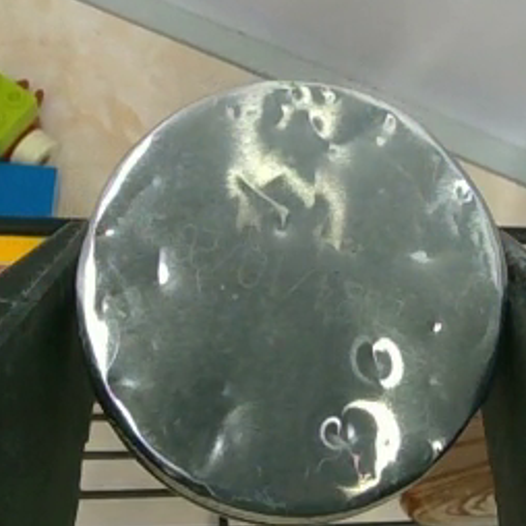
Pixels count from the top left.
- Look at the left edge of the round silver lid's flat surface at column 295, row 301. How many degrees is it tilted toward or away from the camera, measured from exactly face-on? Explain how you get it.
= Normal (right, down, forward): x=0.04, y=-0.24, z=-0.97
Result: 4° toward the camera.
